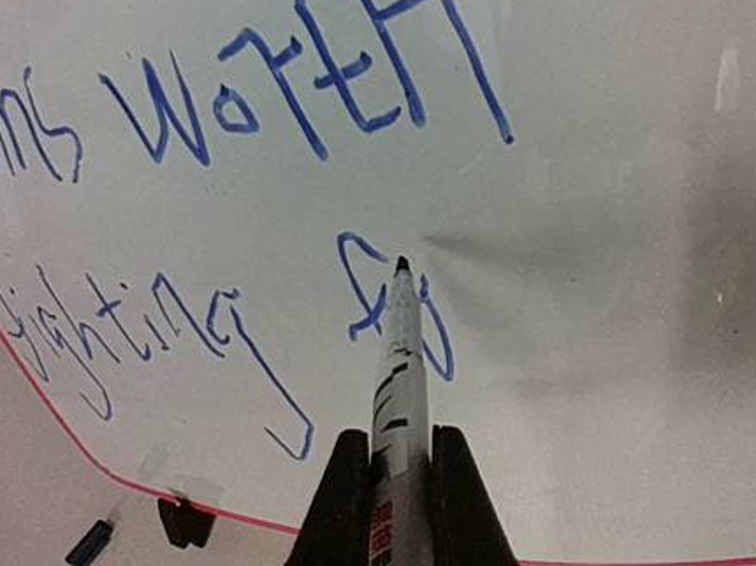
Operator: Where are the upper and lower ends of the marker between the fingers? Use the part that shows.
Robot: (x=404, y=257) and (x=398, y=565)
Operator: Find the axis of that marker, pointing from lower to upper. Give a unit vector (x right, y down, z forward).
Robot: x=0.05, y=-0.50, z=0.86
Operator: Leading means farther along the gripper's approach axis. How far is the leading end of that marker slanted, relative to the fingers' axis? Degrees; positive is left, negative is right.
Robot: -1
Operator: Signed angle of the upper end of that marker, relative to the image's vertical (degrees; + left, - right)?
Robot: -1
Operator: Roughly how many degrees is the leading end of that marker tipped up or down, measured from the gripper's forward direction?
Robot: 9 deg down.
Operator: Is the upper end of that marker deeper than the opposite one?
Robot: Yes.
